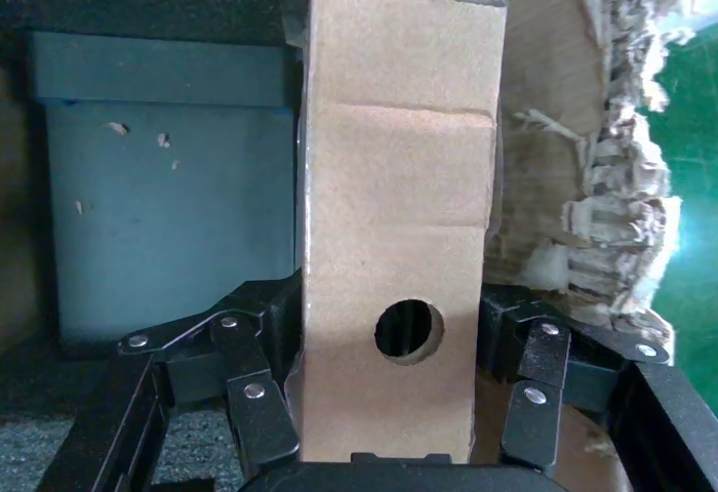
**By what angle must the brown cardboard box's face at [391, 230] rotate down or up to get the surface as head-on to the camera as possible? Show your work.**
Normal (right, down, forward): (0.15, 0.10, -0.98)
Result: turn it up by 4°

